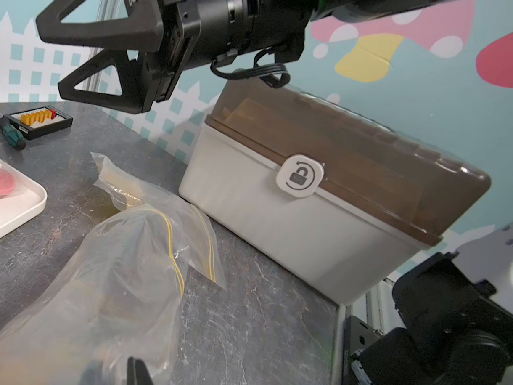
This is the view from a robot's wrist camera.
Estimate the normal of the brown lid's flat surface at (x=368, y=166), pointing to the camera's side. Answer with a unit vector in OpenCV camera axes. x=-0.12, y=0.09, z=-0.99
